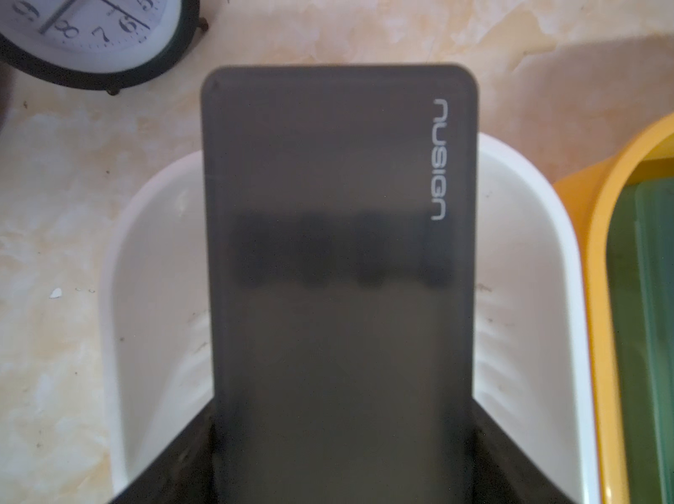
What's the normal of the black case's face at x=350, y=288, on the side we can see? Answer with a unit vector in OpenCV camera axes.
(0.00, 0.07, -1.00)
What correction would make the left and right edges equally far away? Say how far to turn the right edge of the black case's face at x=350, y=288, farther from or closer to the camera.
Turn it 3 degrees closer to the camera
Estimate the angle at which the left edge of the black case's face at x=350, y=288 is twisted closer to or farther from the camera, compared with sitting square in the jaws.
1 degree closer to the camera
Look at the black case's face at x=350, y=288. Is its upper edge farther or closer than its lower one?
Closer
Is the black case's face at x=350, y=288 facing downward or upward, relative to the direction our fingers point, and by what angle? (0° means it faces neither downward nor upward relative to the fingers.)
23 degrees upward
